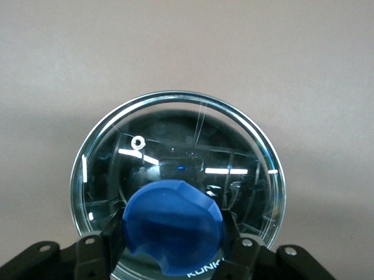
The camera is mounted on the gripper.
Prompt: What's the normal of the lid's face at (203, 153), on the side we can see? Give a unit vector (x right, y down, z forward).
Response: x=-0.01, y=0.00, z=-1.00

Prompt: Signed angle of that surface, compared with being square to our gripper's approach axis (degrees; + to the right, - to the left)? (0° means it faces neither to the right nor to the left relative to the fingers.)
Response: 0

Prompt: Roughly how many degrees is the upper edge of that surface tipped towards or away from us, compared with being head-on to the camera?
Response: Towards us by 3°

